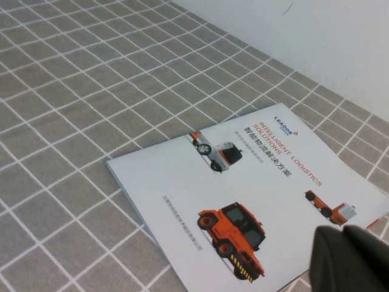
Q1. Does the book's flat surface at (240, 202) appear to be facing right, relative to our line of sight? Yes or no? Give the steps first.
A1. Normal (right, down, forward): x=0.23, y=-0.71, z=-0.67
Result: Yes

